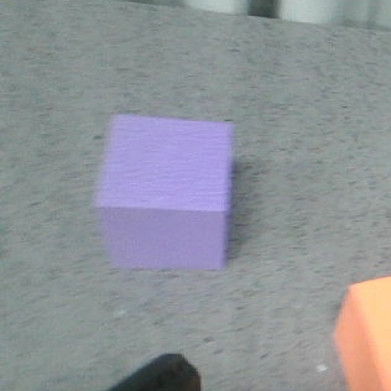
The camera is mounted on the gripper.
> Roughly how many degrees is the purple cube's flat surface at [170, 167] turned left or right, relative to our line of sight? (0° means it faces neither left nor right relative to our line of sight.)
4° left
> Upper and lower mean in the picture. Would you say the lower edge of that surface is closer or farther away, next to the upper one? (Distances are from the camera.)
Closer
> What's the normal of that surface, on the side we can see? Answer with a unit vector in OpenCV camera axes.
x=-0.03, y=-0.60, z=-0.80
